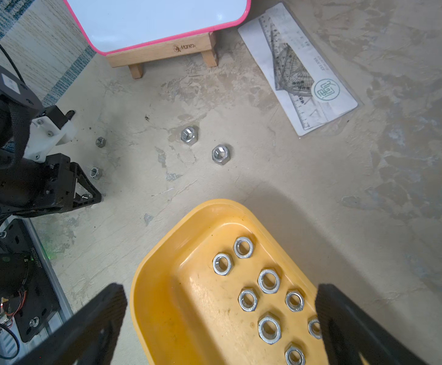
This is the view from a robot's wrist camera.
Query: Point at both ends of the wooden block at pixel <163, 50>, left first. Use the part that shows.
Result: <107, 61> and <215, 40>
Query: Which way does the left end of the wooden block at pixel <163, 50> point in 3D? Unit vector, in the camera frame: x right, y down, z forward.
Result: (-0.95, -0.03, 0.30)
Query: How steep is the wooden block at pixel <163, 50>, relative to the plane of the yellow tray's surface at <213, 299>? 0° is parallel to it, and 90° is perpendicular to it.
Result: 1 degree.
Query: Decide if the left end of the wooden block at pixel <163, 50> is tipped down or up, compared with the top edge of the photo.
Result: Down.
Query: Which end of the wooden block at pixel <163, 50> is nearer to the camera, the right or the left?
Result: Right.
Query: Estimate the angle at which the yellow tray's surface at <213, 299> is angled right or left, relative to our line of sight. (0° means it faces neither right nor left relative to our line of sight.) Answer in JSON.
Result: {"direction": "left", "degrees": 19}
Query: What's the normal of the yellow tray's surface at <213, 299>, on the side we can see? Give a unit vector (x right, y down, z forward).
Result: (-0.29, -0.26, -0.92)
